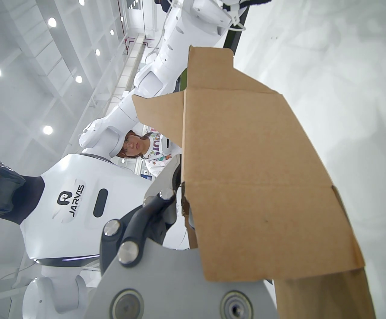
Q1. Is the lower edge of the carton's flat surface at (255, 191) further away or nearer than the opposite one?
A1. nearer

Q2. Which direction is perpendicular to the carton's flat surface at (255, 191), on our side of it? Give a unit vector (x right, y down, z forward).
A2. [0.05, -0.51, -0.86]

